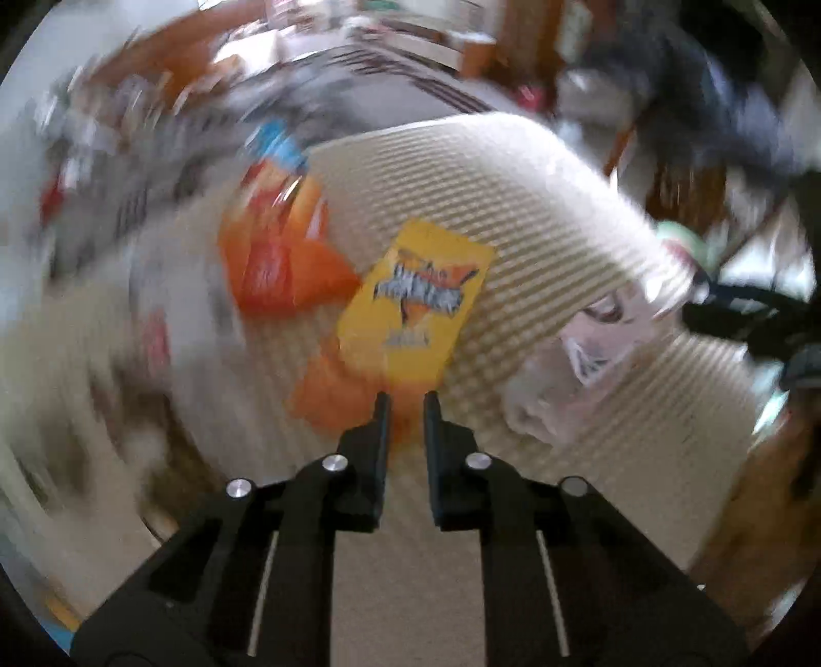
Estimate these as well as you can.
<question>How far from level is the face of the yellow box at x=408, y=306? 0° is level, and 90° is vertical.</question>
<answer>2°</answer>
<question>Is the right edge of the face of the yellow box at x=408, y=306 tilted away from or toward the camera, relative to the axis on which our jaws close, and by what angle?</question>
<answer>away by 4°</answer>
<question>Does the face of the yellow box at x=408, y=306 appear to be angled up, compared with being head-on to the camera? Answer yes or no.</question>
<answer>yes</answer>
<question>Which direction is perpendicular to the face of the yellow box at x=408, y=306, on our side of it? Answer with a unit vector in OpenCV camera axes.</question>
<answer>(0.08, -0.39, -0.92)</answer>
